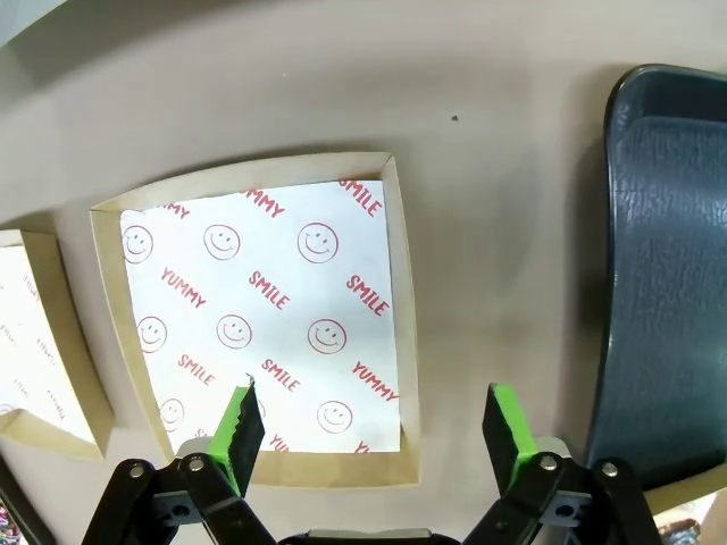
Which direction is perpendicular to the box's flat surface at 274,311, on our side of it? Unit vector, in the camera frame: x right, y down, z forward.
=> x=-0.09, y=0.28, z=-0.96
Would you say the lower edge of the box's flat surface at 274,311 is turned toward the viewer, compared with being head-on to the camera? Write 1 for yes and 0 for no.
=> 0
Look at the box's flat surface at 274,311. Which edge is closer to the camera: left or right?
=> the right edge
